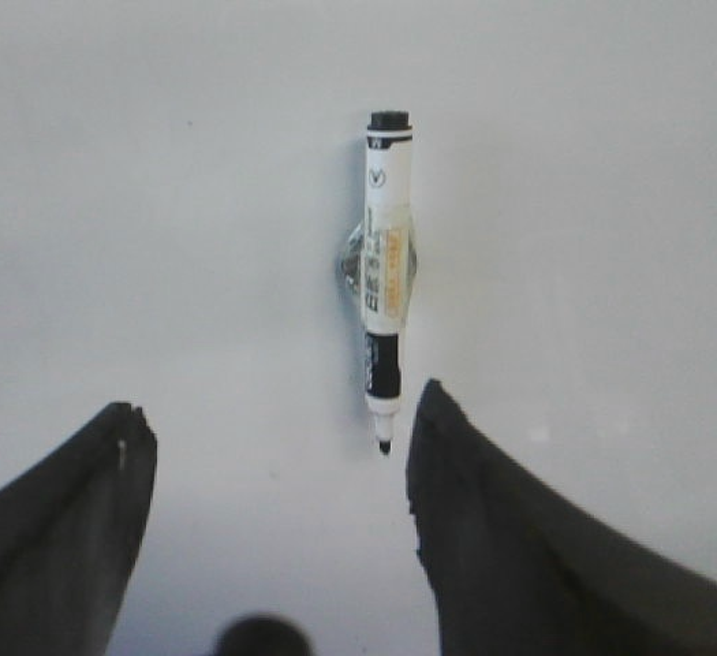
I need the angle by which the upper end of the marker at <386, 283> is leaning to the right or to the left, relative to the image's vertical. 2 degrees right
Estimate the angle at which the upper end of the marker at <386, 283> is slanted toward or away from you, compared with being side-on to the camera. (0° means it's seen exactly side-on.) 21 degrees toward
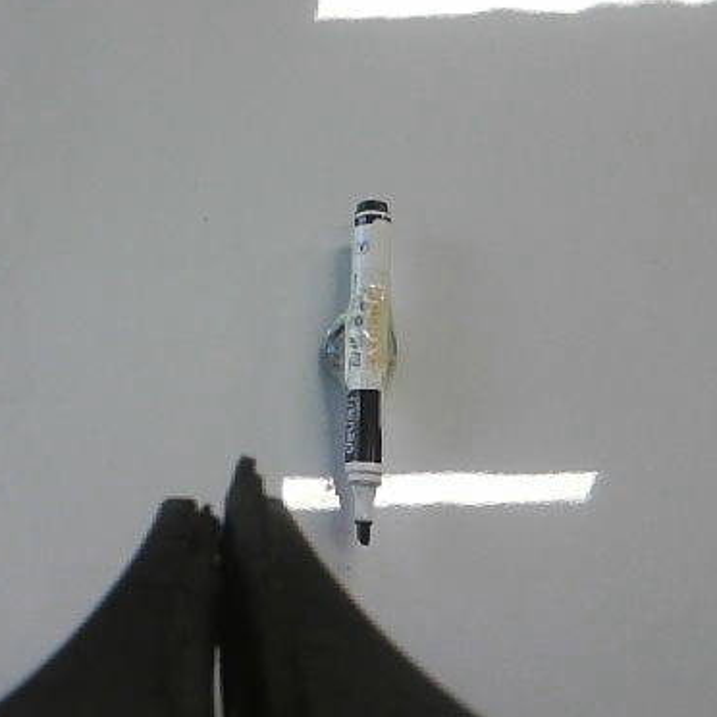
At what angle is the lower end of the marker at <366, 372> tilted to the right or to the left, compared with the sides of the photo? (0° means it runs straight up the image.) 2 degrees left
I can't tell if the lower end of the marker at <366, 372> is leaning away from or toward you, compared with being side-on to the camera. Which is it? Toward
